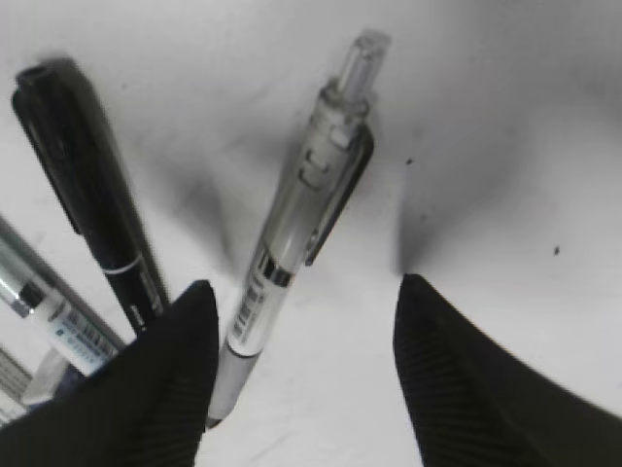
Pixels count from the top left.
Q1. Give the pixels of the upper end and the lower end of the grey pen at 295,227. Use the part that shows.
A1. 382,32 and 205,428

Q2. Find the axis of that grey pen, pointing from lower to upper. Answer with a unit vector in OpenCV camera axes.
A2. x=0.35, y=-0.74, z=-0.57

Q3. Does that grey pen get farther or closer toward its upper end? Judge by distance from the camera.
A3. Closer.

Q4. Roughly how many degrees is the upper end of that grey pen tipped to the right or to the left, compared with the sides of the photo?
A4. 24 degrees right.

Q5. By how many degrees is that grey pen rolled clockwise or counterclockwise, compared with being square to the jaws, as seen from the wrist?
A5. 20 degrees CW.

